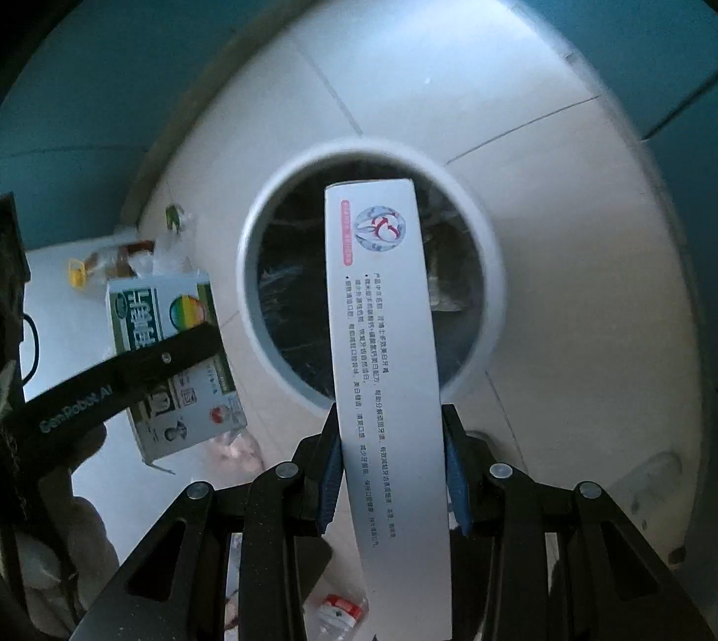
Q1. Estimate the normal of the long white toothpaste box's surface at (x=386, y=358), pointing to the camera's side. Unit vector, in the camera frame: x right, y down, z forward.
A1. (-0.05, -0.19, -0.98)

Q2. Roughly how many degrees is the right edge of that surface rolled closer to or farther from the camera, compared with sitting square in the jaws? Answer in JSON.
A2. {"direction": "farther", "degrees": 3}

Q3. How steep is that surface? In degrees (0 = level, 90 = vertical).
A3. 35°

